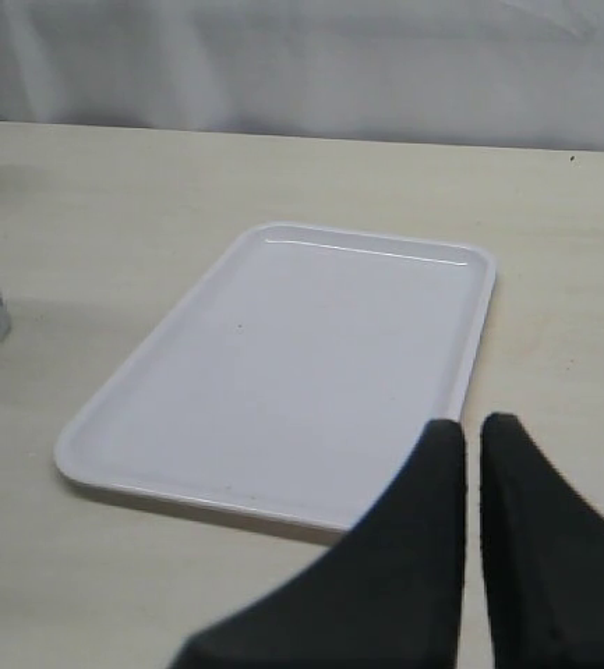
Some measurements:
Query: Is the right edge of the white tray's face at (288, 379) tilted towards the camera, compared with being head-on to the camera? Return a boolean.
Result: true
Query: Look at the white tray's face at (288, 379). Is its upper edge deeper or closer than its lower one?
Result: deeper
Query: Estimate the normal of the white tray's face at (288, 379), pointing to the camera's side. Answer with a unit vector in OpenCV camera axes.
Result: [-0.09, -0.78, -0.62]
